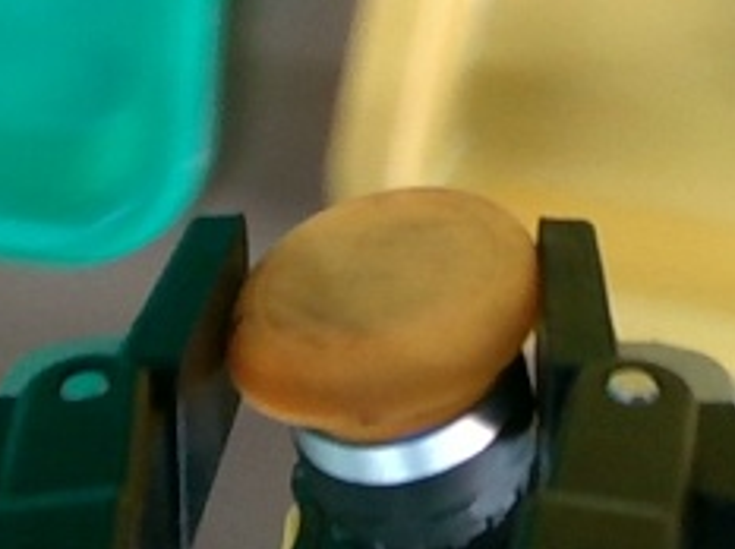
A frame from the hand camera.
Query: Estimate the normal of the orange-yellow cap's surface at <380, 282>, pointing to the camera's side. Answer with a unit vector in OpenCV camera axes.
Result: [-0.16, -0.77, -0.61]
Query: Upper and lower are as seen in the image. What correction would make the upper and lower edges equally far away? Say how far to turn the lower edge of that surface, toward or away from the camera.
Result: Turn it away from the camera by 51 degrees
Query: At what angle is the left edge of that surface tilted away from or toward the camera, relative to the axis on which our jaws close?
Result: Away from the camera by 6 degrees
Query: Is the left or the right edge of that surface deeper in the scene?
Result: The left edge
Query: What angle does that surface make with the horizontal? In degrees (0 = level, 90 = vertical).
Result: 80 degrees
